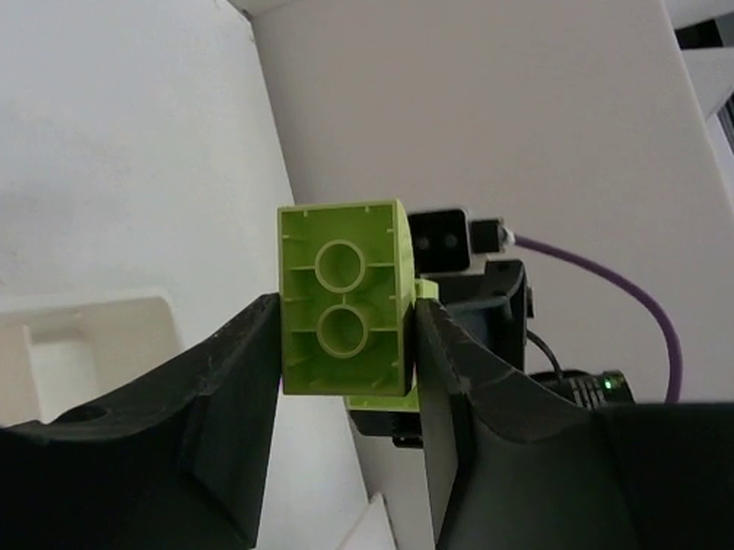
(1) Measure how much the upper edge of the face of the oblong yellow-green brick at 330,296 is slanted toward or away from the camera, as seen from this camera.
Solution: 3 degrees away from the camera
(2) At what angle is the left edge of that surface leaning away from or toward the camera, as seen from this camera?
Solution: 13 degrees away from the camera
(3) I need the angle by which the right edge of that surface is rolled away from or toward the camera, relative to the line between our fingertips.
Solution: 8 degrees toward the camera
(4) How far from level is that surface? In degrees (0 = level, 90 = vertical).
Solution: 83 degrees
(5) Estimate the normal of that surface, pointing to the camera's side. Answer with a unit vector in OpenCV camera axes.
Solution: (-0.17, -0.09, -0.98)
